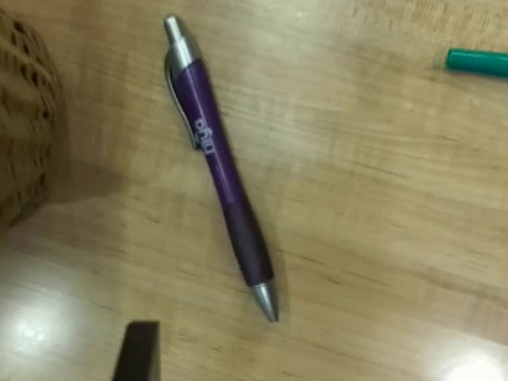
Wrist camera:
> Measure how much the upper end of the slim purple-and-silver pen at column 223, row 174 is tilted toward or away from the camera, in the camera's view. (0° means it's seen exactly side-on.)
1° toward
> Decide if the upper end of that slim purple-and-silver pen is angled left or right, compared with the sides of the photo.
Left
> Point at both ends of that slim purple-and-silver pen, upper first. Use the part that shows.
column 166, row 16 and column 276, row 321
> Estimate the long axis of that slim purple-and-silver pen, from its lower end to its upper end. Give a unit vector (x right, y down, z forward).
x=-0.34, y=-0.94, z=-0.05
